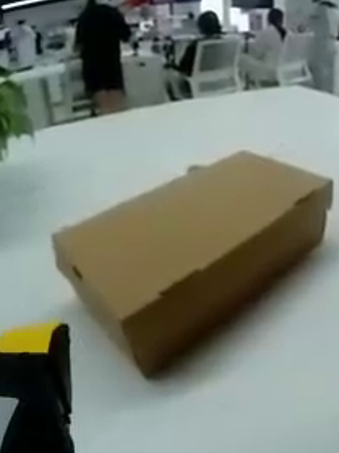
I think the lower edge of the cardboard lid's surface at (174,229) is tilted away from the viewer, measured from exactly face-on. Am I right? No
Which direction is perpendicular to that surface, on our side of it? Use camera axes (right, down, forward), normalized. [-0.13, -0.82, -0.55]
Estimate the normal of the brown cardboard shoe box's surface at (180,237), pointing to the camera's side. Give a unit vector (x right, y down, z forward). [-0.13, -0.82, -0.55]
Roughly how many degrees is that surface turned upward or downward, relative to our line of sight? 54° up
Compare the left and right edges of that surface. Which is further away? Left
